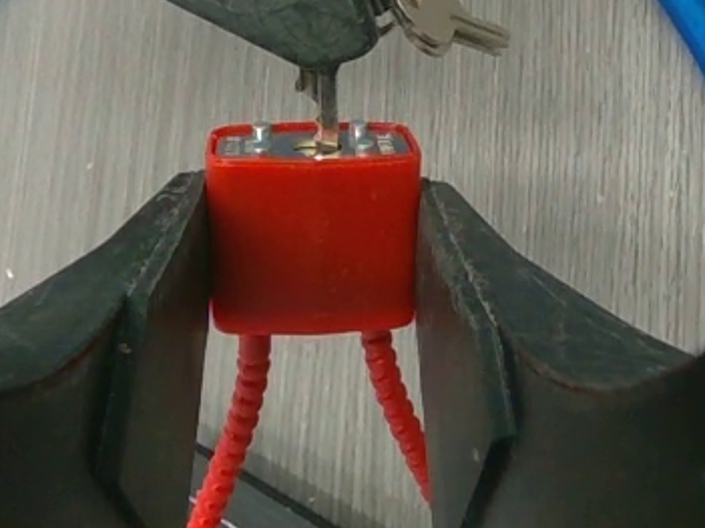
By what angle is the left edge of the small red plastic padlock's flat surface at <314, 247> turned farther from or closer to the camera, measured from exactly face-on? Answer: Closer by 1 degree
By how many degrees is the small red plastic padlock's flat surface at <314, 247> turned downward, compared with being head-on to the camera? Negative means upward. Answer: 23
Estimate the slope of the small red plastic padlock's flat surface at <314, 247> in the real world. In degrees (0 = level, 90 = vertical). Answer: 48 degrees
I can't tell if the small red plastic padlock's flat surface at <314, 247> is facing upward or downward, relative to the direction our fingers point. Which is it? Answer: Up
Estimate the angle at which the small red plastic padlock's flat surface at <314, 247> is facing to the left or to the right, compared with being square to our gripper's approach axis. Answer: Right by 2 degrees
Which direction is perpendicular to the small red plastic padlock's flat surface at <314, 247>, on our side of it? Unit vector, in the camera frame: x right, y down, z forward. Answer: [0.06, 0.41, -0.91]
